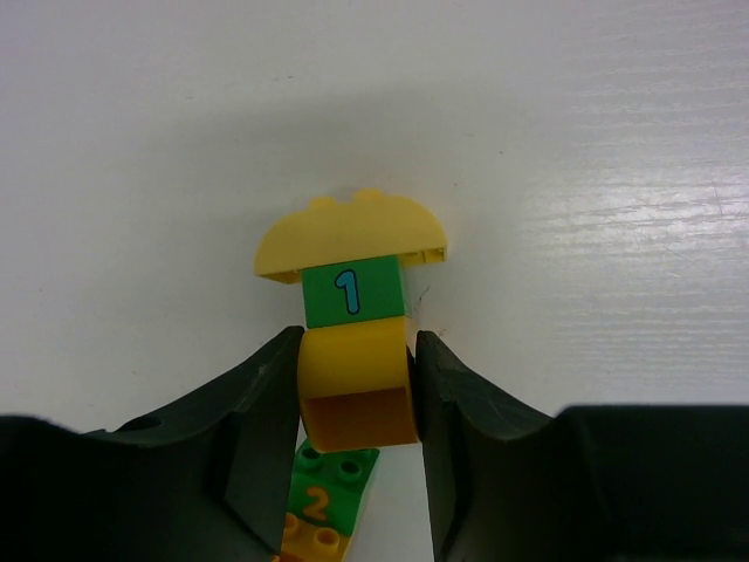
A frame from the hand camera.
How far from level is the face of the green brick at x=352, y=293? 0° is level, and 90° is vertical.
15 deg.
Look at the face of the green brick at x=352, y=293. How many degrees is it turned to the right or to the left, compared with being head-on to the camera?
Left by 11 deg.
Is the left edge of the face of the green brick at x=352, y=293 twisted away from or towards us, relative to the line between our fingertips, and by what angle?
Away by 7 deg.
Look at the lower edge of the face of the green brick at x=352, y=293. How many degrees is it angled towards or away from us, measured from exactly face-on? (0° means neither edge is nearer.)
Towards by 1 deg.
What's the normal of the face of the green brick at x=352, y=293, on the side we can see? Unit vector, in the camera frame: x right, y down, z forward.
[-0.14, -0.05, -0.99]
